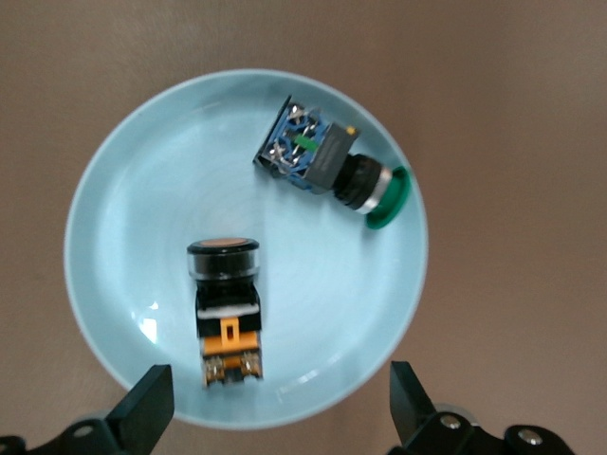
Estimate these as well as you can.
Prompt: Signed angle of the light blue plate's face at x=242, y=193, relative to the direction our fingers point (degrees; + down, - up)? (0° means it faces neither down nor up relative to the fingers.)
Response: 1

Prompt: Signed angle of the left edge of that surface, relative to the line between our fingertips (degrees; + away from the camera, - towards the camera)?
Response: -16

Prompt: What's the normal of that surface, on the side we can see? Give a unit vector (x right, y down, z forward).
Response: [0.26, 0.09, -0.96]

